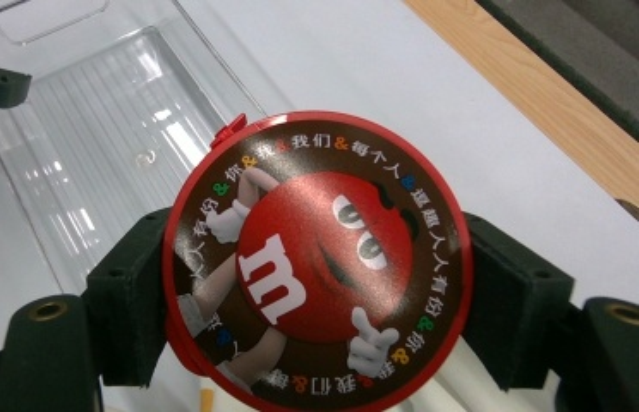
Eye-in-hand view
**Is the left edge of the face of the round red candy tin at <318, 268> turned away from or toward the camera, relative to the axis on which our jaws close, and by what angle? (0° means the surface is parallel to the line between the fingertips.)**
1 deg away from the camera.

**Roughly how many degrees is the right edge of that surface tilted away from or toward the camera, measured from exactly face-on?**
6 deg away from the camera.

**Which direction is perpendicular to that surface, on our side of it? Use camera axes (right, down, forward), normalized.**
[0.11, -0.08, -0.99]

